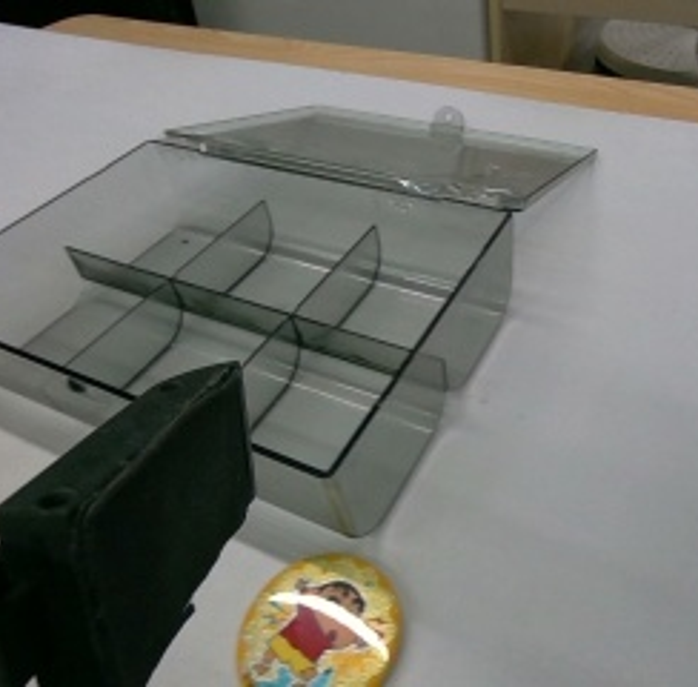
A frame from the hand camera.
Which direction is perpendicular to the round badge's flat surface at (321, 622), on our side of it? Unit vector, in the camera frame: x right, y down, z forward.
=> (-0.23, -0.67, -0.71)
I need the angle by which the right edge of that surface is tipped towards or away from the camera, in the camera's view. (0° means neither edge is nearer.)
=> Towards the camera by 17 degrees.
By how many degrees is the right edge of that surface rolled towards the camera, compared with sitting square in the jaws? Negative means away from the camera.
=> 5
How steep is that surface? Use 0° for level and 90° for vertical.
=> 3 degrees.
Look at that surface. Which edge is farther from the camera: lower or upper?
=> The upper edge.
